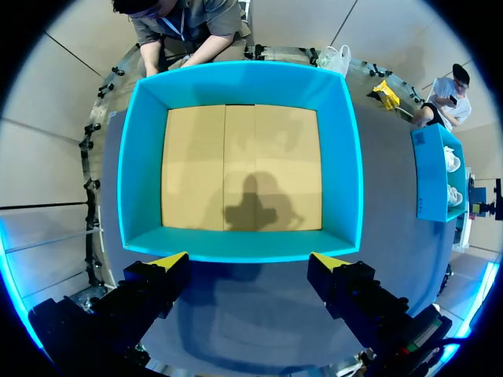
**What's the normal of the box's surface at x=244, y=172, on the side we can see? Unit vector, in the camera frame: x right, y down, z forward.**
(0.01, -0.02, -1.00)

